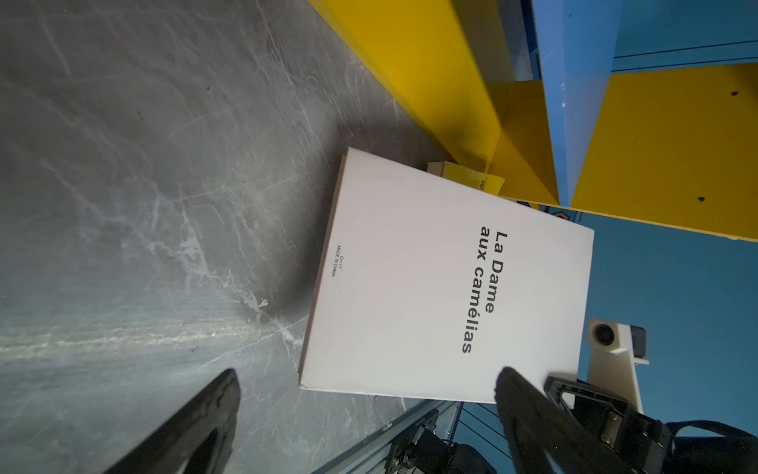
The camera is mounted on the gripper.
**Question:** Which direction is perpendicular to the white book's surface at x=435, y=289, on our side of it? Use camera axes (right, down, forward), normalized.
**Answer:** (0.38, 0.04, -0.92)

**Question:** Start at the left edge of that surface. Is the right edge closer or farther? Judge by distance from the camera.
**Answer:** Farther

